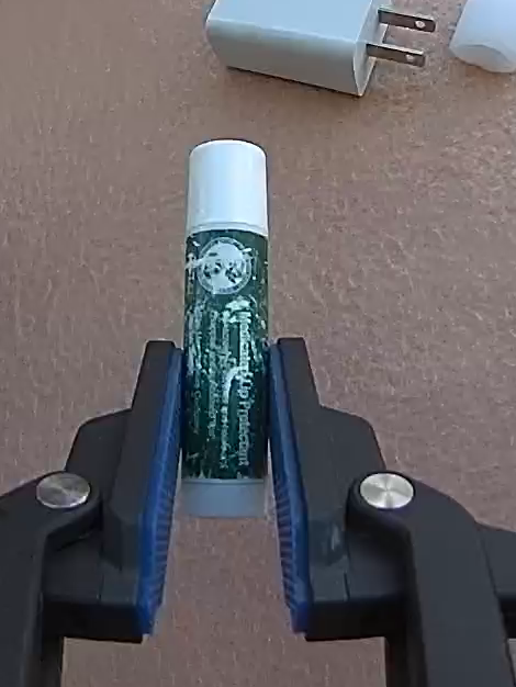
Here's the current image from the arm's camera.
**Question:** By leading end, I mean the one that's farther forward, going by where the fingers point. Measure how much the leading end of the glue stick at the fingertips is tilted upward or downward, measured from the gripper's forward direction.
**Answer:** up by 45°

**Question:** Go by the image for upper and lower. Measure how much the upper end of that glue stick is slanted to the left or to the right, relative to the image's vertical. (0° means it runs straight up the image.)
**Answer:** 0°

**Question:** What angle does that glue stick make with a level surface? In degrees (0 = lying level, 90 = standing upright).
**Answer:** 4°

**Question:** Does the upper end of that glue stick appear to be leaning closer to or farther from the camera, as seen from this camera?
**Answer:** farther

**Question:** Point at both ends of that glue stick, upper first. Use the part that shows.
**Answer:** (226,140) and (226,516)

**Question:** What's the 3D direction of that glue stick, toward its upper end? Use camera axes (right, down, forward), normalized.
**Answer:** (-0.02, -0.96, 0.29)

